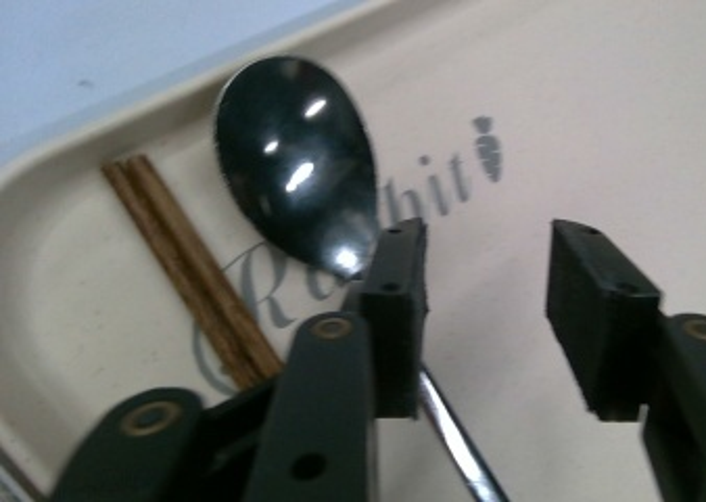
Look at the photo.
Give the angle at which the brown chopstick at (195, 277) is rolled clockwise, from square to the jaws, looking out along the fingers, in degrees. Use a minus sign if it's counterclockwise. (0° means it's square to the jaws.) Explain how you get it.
Ends: upper (122, 159); lower (262, 382)
Axis, lower to upper (right, down, forward): (-0.50, -0.87, 0.01)
Fingers: (0.18, -0.30, 0.94)
Result: -30

